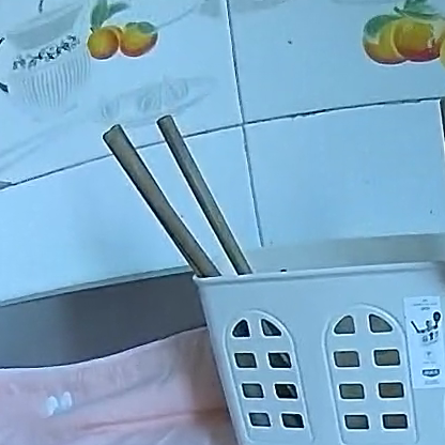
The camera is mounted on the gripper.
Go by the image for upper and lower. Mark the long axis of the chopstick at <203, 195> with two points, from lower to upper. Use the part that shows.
<245, 274> and <161, 116>
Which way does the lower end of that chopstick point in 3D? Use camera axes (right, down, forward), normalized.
x=0.46, y=0.85, z=0.24
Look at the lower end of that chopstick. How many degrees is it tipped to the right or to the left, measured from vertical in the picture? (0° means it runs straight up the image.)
Right by 28°.
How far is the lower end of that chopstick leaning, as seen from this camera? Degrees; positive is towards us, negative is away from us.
-11
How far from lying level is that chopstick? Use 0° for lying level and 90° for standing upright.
72°.
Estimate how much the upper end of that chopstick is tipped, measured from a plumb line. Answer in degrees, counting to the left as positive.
17
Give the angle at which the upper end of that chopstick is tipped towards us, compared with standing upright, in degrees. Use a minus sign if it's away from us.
6
